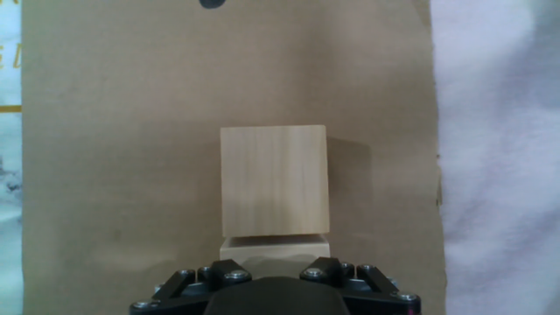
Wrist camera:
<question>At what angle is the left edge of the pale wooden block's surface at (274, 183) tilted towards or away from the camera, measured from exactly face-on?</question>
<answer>Towards by 2 deg.</answer>
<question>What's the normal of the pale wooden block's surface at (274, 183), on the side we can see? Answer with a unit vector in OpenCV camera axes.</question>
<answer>x=0.05, y=-0.03, z=-1.00</answer>
